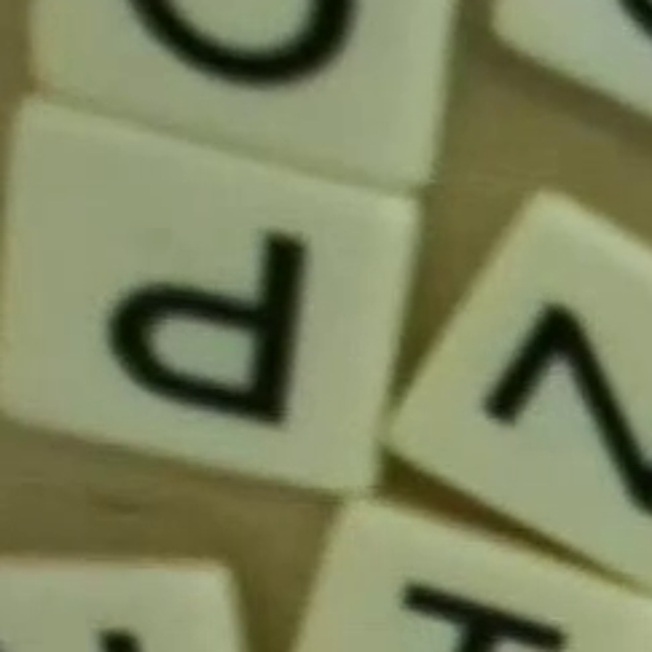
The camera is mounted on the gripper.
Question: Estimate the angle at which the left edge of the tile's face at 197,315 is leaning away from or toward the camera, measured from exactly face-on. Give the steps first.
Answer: Normal (right, down, forward): x=-0.29, y=0.17, z=-0.94
Result: away by 19°

